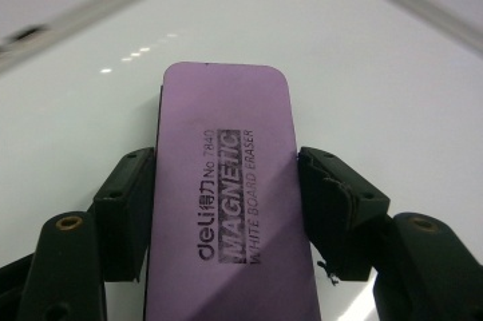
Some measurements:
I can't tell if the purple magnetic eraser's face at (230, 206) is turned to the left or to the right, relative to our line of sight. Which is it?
Right

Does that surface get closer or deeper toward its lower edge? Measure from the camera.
Closer

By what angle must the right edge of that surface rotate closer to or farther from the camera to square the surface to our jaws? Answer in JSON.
{"turn": "closer", "degrees": 2}

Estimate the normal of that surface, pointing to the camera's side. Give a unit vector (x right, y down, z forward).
x=0.17, y=-0.42, z=-0.89

